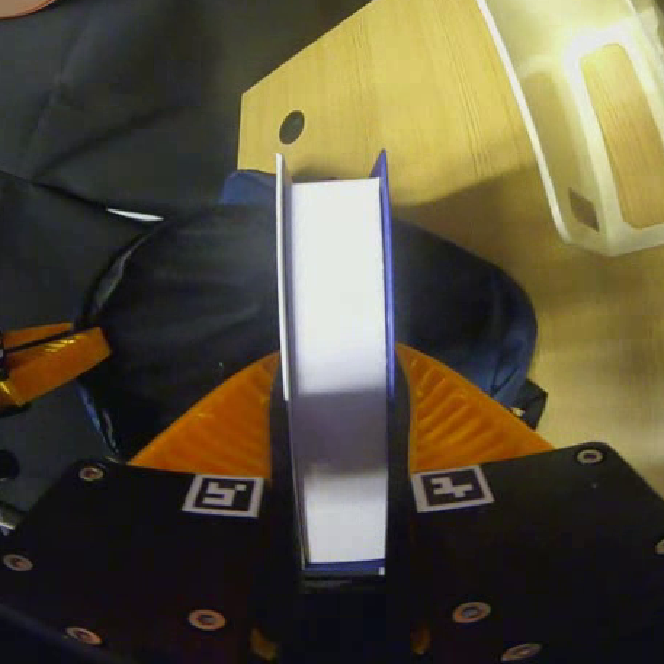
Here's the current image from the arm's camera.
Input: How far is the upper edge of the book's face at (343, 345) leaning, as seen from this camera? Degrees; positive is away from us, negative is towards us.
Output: -6
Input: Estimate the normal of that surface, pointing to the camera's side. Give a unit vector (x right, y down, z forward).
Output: x=-0.01, y=0.08, z=-1.00
